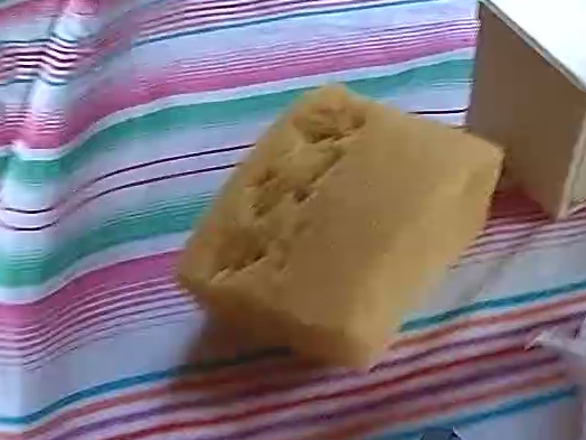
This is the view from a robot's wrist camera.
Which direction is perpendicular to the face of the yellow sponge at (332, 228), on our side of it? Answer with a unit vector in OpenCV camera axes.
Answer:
[-0.29, -0.56, -0.78]
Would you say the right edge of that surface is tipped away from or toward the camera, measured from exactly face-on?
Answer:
Toward the camera
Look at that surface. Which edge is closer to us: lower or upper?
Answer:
The lower edge
